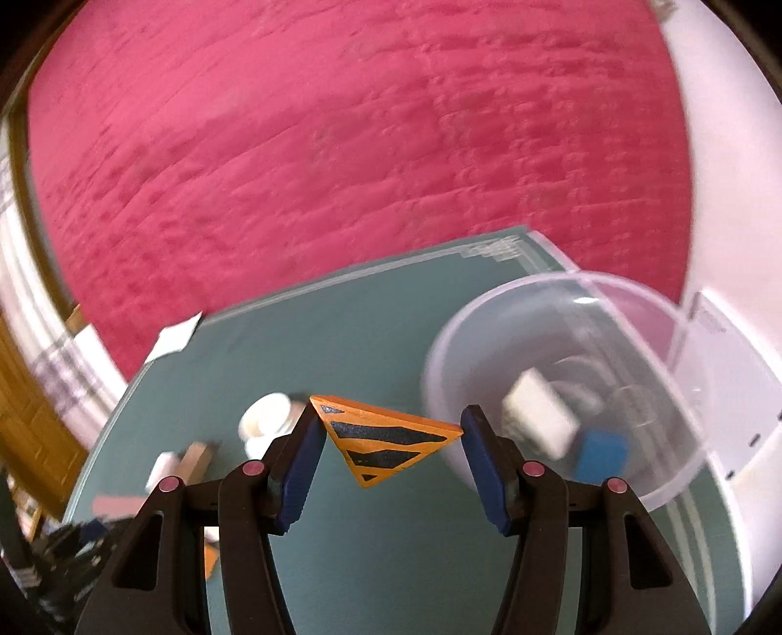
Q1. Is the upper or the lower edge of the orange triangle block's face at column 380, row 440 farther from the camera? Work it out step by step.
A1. Normal (right, down, forward): [-0.16, 0.20, -0.97]
Result: The lower edge.

